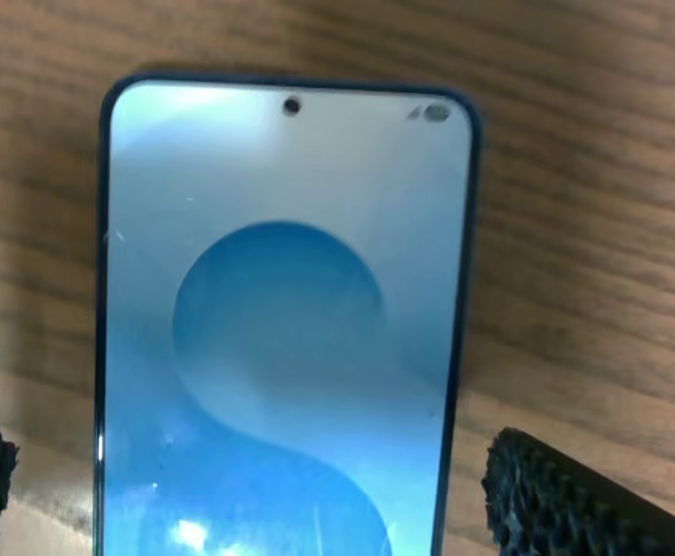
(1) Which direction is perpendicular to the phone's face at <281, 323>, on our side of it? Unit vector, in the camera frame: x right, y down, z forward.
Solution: x=0.18, y=0.10, z=-0.98
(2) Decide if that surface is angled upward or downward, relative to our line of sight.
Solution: downward
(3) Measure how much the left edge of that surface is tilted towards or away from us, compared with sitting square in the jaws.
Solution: 1 degree towards us
